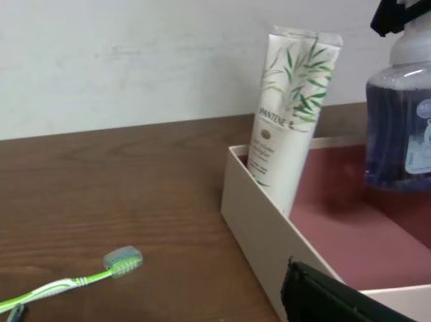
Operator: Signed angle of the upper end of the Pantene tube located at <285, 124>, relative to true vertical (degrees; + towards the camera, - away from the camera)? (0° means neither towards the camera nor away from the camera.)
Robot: -4
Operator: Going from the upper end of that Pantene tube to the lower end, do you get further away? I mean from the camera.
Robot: Yes.
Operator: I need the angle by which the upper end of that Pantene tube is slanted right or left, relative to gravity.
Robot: 2° left.
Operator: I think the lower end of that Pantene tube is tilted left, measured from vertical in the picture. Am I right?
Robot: Yes.
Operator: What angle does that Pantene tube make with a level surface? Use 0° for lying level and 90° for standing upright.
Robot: 86°.
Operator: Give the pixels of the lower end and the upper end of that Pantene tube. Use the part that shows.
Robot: <268, 211> and <303, 26>
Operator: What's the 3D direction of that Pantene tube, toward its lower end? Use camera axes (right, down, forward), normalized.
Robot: [-0.08, 0.90, 0.42]
